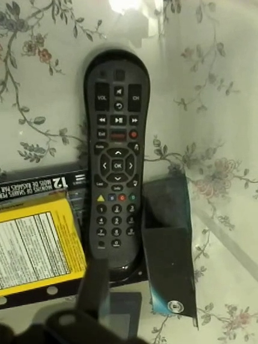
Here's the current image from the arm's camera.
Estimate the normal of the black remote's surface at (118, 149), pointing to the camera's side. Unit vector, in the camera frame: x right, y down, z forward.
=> x=0.21, y=0.28, z=-0.94
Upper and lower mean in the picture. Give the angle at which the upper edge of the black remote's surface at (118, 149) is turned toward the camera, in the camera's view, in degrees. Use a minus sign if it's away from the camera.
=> 14
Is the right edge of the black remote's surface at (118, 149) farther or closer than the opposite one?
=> farther
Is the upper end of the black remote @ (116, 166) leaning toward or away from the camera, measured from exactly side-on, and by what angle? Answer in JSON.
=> {"direction": "toward", "degrees": 17}
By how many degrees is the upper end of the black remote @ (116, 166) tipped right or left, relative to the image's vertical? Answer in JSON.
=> {"direction": "none", "degrees": 0}
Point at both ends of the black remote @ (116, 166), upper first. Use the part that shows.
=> (116, 50) and (116, 275)
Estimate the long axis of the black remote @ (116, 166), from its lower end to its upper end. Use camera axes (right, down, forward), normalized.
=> x=0.01, y=-0.96, z=-0.28
